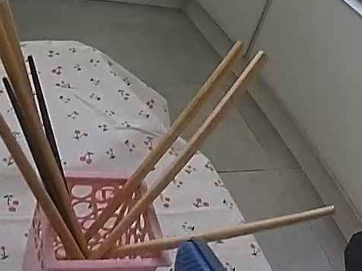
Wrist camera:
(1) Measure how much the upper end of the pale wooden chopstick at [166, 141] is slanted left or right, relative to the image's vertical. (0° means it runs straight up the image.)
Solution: 39 degrees right.
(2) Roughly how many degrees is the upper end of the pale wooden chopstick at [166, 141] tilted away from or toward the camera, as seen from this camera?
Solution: 6 degrees toward.
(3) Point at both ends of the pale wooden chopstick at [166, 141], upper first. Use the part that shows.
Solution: [241, 42] and [86, 236]
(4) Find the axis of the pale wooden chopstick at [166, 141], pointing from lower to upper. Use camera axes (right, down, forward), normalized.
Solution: (0.63, -0.77, -0.07)
